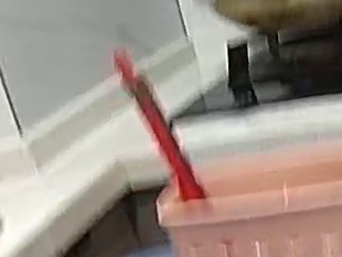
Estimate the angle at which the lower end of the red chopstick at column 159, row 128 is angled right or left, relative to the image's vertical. Right by 27 degrees.
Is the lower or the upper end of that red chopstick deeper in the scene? Upper.
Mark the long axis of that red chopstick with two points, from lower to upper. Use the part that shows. column 198, row 204 and column 120, row 51
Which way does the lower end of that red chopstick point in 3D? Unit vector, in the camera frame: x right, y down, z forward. (0.45, 0.87, -0.19)
